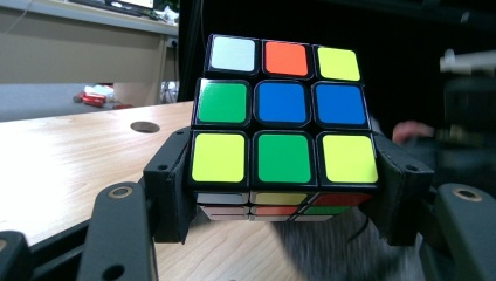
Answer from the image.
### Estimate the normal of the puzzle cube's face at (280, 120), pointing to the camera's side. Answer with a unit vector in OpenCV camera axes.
[0.03, -0.38, -0.93]

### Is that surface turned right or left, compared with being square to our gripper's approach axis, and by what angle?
Right by 2°

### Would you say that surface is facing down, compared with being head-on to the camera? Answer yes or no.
No

